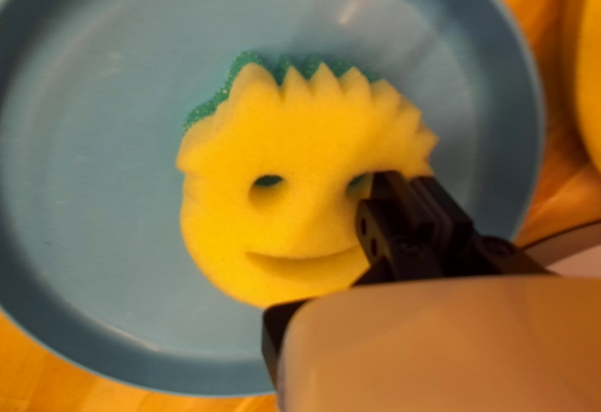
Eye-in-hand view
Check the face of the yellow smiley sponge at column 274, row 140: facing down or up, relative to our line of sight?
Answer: down
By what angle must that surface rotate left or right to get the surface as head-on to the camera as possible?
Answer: turn it 12 deg left
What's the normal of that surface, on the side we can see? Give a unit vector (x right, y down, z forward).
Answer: x=0.25, y=0.50, z=-0.83
